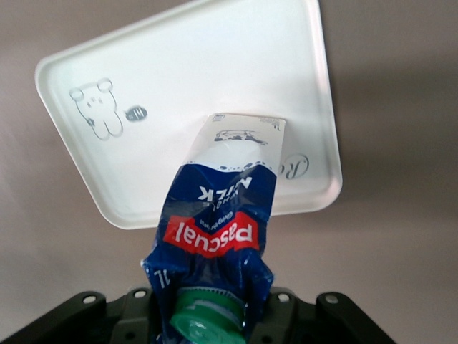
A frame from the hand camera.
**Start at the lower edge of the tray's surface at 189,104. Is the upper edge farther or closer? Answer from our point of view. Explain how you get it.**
Normal (right, down, forward): x=-0.25, y=0.42, z=-0.87
Result: closer

